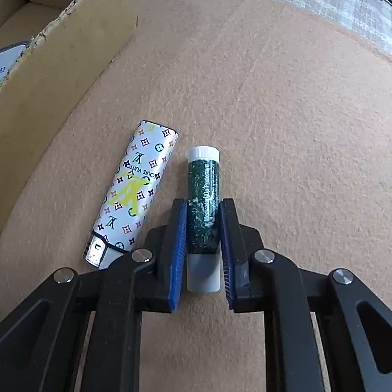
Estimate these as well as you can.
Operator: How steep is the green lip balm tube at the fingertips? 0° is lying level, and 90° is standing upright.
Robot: 3°.
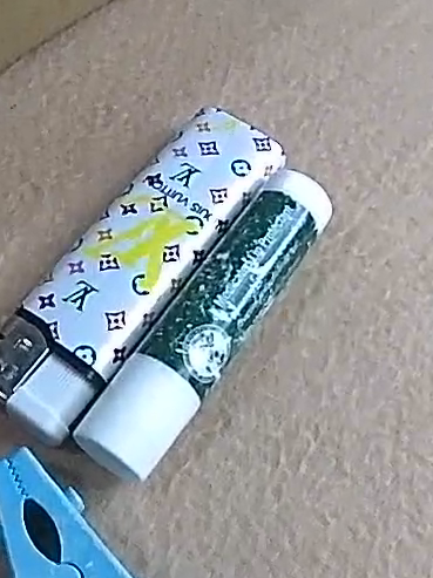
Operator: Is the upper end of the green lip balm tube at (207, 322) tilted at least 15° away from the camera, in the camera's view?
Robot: Yes.
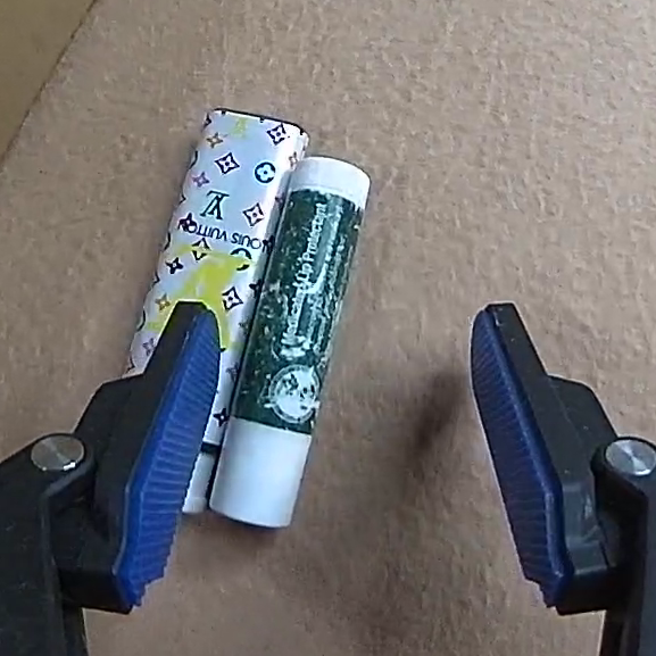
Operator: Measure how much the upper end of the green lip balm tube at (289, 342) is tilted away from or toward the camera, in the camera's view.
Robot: 6° away.
